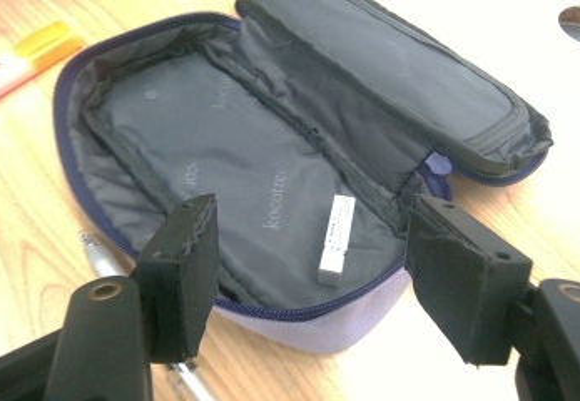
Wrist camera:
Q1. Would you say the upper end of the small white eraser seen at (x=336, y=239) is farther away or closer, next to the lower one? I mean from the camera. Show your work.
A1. Ends: upper (x=345, y=195); lower (x=327, y=284)
Axis, lower to upper (right, down, forward): x=0.24, y=-0.82, z=0.52
Result: Farther away.

